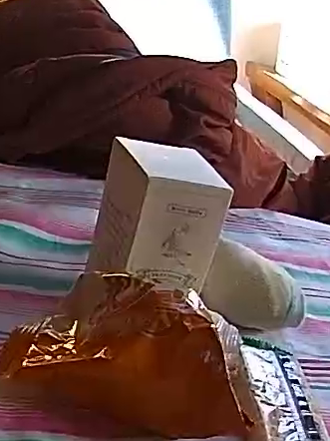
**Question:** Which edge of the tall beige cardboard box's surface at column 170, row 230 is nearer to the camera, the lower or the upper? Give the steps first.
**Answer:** Normal (right, down, forward): x=0.37, y=0.45, z=-0.81
Result: Upper

